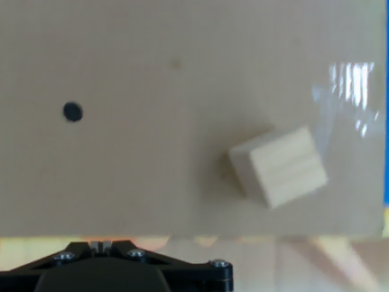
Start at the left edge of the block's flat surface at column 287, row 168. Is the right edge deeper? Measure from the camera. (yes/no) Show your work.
Normal (right, down, forward): (0.28, -0.02, -0.96)
Result: yes

